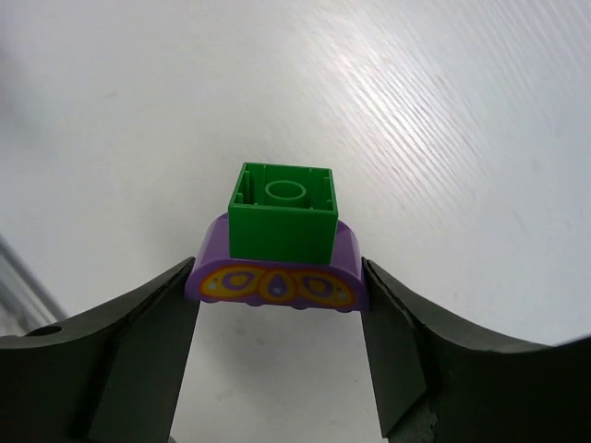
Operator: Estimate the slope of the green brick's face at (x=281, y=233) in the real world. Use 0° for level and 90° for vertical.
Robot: 24 deg
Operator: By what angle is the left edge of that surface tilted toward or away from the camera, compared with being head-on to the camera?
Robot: 2 deg away from the camera
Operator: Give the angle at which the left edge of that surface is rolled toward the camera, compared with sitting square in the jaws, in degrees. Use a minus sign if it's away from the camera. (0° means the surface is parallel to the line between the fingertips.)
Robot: 0
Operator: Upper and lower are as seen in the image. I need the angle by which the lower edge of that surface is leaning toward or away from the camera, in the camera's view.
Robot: 34 deg away from the camera
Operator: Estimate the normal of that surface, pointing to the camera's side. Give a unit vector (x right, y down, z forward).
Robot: [0.00, 0.53, -0.85]
